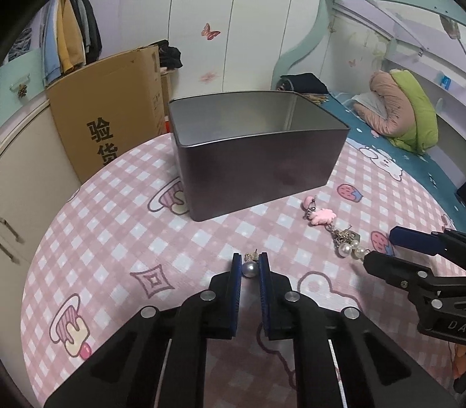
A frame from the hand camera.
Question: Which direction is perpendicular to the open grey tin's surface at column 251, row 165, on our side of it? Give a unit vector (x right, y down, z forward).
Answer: [0.36, 0.71, -0.60]

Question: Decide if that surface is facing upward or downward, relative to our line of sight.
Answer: down

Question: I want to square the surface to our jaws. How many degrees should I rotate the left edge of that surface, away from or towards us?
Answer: turn it 24 degrees away from us

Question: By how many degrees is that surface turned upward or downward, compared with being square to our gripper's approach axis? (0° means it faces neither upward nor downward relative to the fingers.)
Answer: 38 degrees down

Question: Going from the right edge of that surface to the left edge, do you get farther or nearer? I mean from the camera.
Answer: nearer

